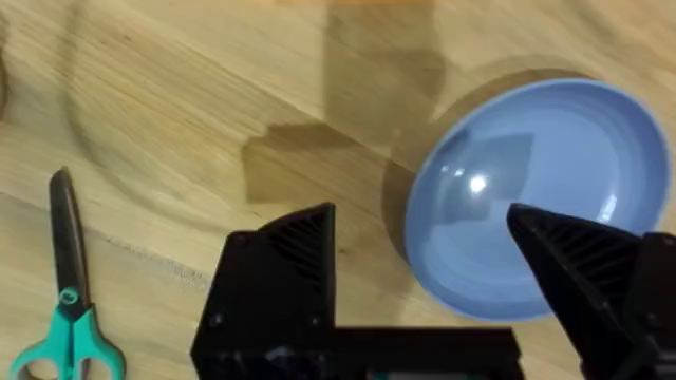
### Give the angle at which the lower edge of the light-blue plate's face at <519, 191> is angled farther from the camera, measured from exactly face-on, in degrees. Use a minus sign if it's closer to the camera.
26

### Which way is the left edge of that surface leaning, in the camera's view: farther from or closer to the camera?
Closer.

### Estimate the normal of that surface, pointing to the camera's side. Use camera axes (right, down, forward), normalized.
x=0.10, y=0.38, z=-0.92

